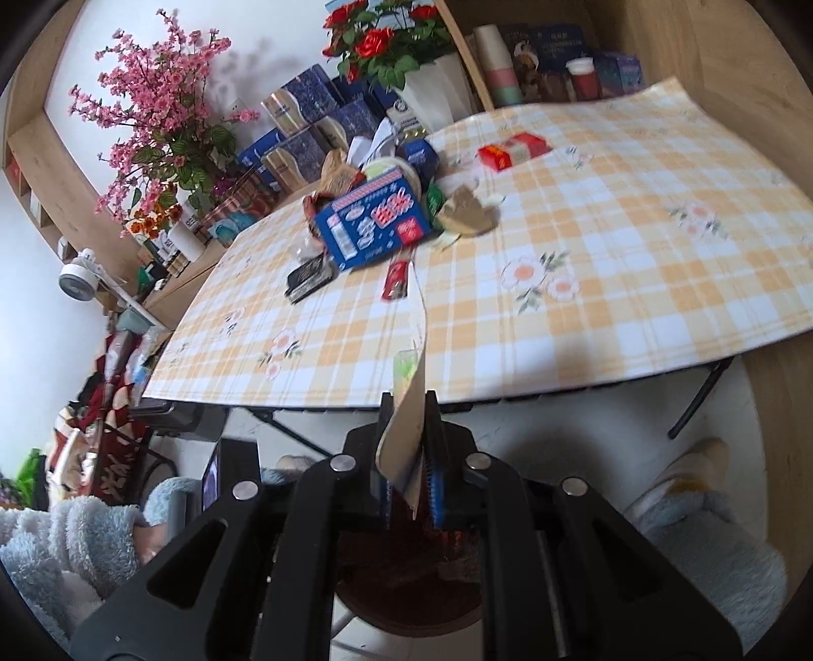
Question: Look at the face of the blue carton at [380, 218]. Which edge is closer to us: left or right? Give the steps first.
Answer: Normal (right, down, forward): [-0.09, 0.44, -0.89]
Result: Right.

